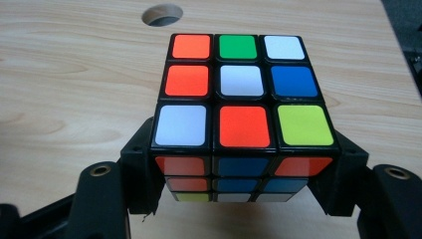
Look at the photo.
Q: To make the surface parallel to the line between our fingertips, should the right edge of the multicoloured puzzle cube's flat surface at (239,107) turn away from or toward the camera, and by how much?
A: Turn it away from the camera by 1°.
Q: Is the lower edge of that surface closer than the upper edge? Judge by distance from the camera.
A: Yes.
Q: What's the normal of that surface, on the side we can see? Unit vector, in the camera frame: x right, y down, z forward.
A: x=-0.01, y=-0.54, z=-0.84
